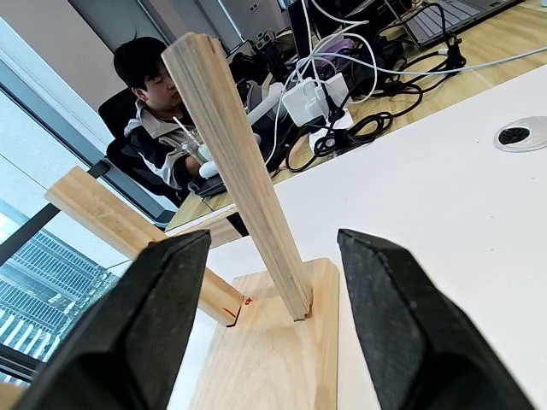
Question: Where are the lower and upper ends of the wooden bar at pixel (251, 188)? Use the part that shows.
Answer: (306, 317) and (185, 34)

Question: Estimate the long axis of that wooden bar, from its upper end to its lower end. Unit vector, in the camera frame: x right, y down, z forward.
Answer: [0.33, 0.84, 0.43]

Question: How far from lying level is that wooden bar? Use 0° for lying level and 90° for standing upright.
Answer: 76 degrees

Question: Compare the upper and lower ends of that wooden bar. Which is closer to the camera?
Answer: the upper end

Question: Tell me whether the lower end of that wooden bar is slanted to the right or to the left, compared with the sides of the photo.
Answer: to the right

